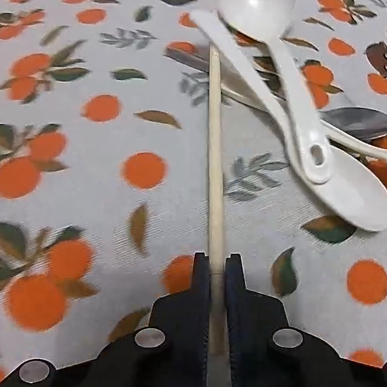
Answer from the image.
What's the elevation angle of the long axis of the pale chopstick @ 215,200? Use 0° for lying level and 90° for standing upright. 2 deg.
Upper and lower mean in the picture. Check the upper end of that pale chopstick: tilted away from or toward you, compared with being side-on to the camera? Away from me.
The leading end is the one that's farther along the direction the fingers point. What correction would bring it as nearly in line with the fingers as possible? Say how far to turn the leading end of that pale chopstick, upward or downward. Turn it 37 deg downward.
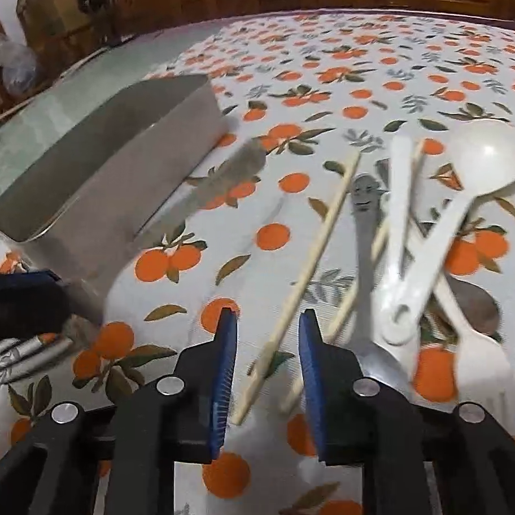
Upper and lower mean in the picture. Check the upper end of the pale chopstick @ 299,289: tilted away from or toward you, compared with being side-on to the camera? Away from me.
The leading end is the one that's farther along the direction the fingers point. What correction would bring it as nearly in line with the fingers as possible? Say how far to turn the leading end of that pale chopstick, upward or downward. Turn it 38 deg downward.
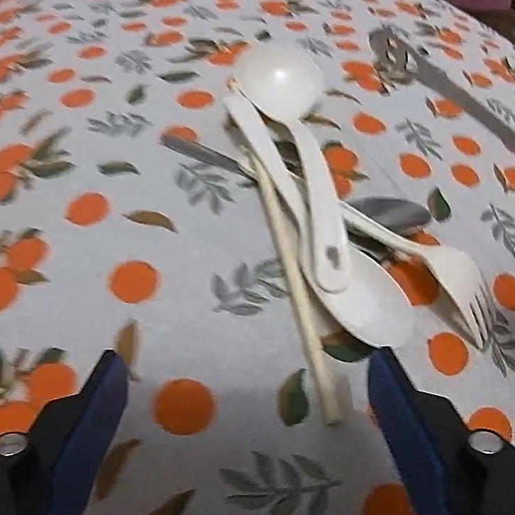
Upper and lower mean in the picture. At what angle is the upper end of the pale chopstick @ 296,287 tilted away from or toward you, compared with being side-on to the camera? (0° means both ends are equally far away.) 31 deg away from me.
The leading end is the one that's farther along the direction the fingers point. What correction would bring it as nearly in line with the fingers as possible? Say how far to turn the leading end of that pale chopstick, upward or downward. Turn it 39 deg downward.
